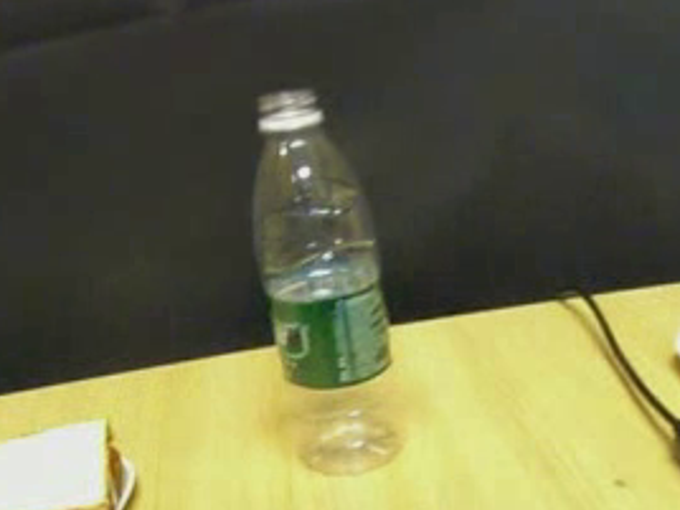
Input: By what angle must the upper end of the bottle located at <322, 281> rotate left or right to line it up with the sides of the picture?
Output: turn it 10 deg right
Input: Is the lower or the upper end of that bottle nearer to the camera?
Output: upper
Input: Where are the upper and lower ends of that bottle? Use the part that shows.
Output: <285, 90> and <352, 473>
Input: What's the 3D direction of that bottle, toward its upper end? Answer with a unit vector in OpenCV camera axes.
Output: x=-0.14, y=-0.98, z=-0.14
